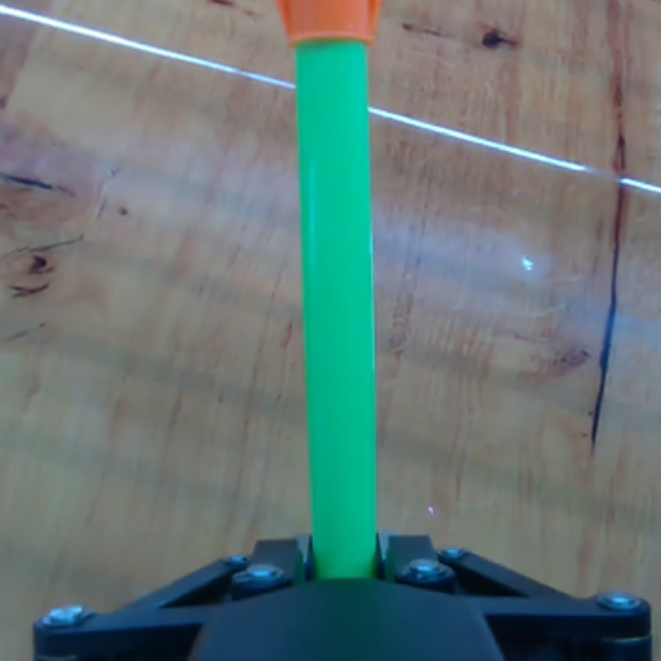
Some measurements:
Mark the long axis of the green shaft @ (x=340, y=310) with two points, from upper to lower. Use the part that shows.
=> (x=330, y=41) and (x=349, y=577)
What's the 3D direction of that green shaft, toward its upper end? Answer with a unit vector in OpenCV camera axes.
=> [-0.04, -0.99, -0.11]
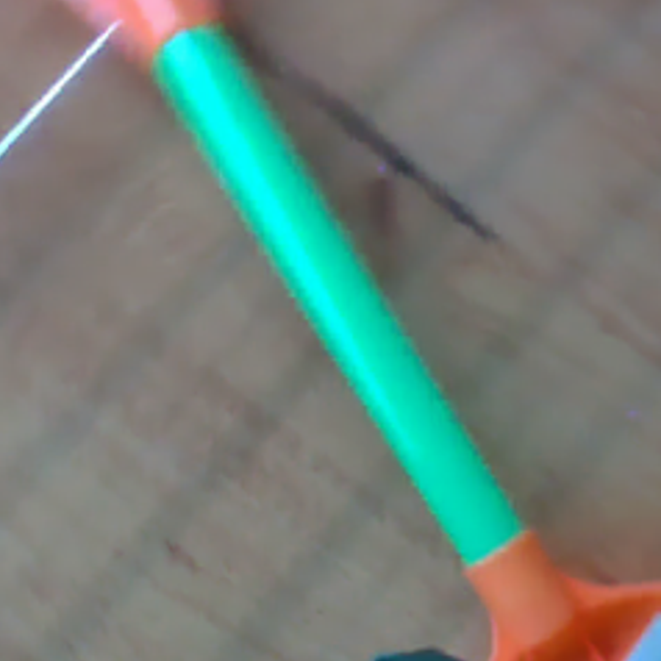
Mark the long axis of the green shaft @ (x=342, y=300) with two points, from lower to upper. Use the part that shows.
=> (x=496, y=549) and (x=176, y=36)
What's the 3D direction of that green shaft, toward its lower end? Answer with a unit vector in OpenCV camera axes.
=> [0.51, 0.85, -0.14]
